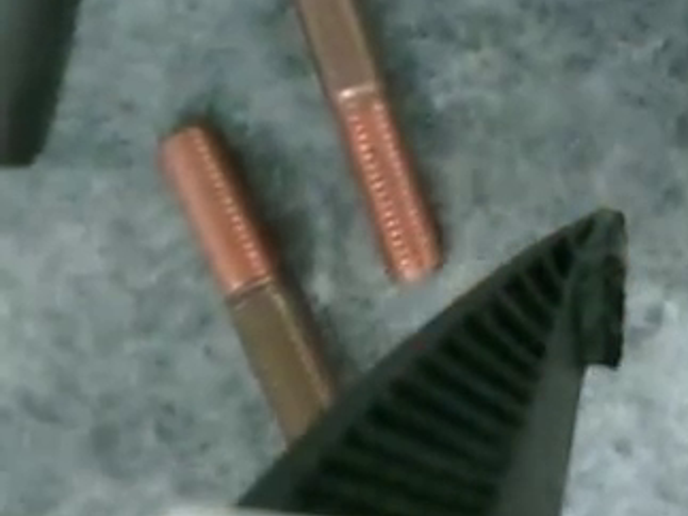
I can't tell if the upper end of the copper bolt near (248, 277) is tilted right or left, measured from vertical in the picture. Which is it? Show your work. Ends: upper (182, 128); lower (313, 427)
Result: Left
